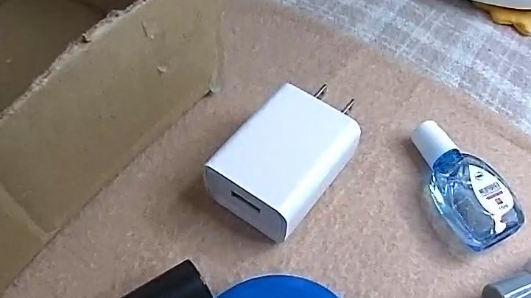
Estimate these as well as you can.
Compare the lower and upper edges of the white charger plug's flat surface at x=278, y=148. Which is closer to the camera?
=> the lower edge
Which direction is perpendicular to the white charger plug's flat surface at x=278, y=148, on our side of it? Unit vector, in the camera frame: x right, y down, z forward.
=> (0.04, -0.56, -0.83)
